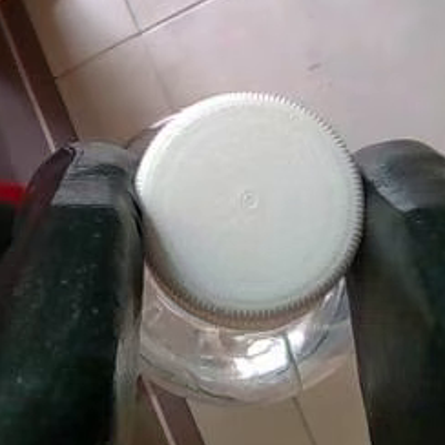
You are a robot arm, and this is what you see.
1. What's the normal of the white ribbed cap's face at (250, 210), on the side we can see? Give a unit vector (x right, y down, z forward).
[-0.05, -0.15, -0.99]
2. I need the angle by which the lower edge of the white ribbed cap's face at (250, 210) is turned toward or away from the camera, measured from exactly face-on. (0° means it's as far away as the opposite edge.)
10° toward.
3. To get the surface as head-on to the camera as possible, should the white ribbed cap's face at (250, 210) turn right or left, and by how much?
Turn it 1° right.
